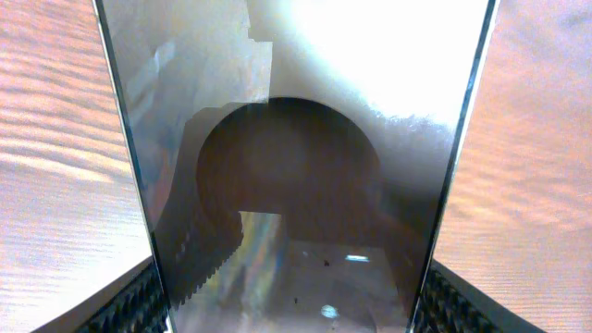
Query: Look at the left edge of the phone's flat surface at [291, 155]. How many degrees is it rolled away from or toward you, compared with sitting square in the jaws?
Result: 1° away.
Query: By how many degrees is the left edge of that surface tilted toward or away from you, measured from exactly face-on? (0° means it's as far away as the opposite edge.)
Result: 3° away.
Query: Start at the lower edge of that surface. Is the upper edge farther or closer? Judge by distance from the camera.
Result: Closer.
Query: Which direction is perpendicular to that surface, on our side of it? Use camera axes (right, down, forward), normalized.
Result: (-0.03, 0.35, -0.94)
